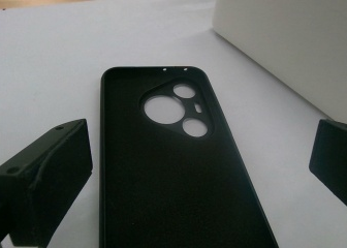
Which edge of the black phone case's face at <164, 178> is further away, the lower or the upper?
upper
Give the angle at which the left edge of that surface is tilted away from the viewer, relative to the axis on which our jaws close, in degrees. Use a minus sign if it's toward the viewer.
-7
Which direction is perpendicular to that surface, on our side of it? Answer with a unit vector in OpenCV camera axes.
[0.10, -0.63, -0.77]
